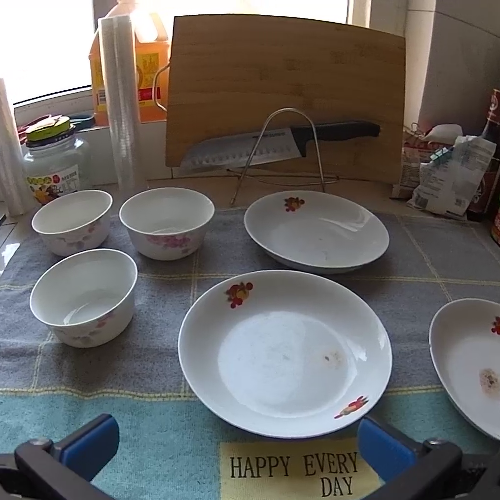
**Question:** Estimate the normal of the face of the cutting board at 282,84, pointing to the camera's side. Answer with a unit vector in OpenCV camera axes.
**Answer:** (-0.01, 0.22, -0.97)

